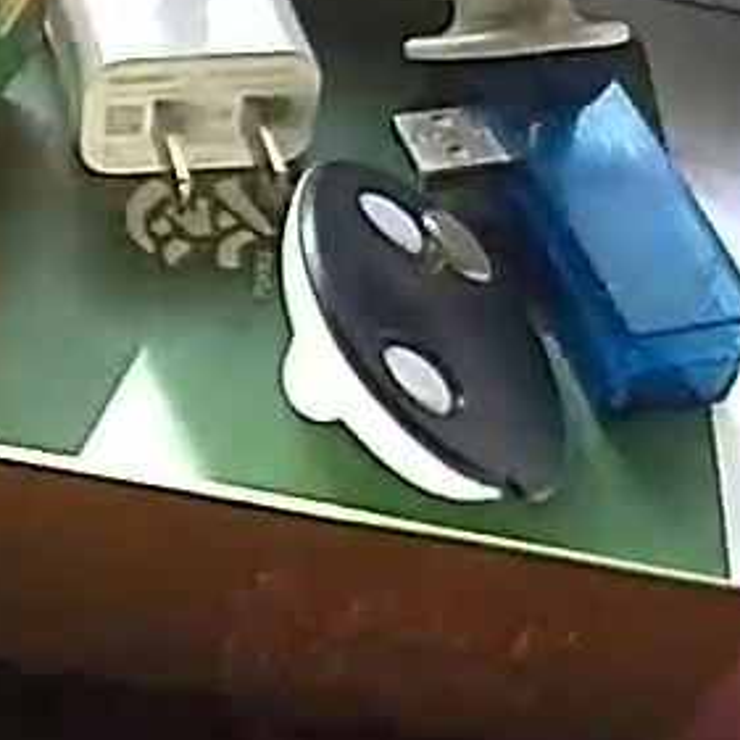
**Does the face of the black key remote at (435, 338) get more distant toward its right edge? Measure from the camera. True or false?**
true

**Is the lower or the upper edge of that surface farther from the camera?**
upper

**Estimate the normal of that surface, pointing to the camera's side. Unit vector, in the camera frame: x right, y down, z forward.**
(0.62, -0.56, -0.55)

